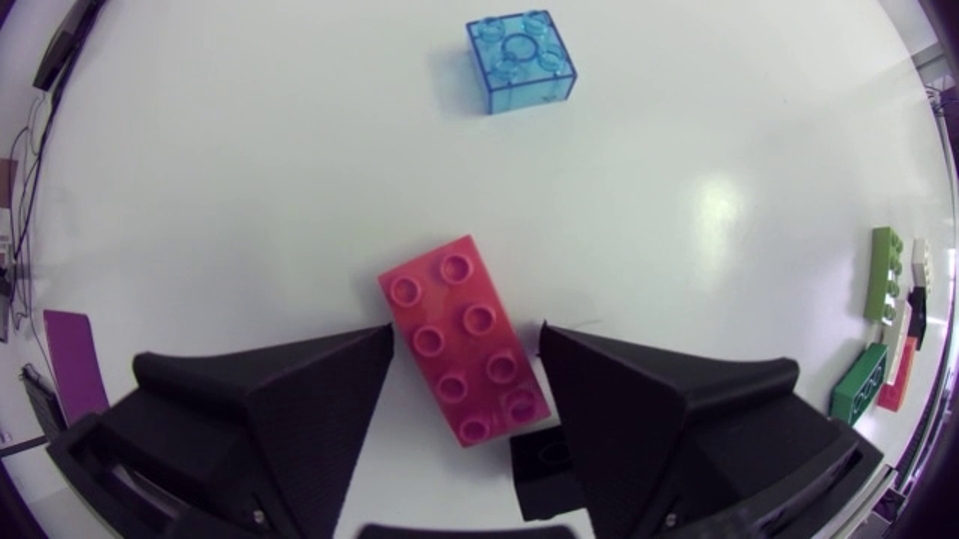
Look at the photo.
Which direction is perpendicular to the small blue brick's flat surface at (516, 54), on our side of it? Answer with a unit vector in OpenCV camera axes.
x=0.00, y=0.08, z=-1.00

